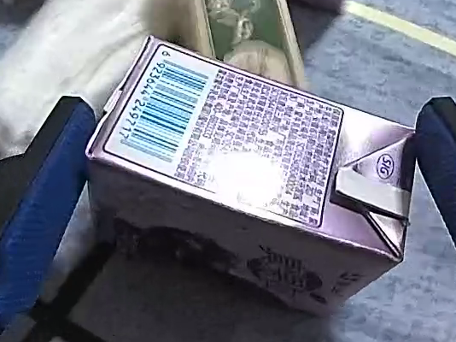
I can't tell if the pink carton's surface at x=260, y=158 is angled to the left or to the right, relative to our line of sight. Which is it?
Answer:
right
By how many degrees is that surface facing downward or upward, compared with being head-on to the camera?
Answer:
16° up
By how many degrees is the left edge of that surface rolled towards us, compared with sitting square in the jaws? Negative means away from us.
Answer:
14
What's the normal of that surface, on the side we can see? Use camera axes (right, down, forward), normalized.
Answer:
[0.21, -0.24, -0.95]
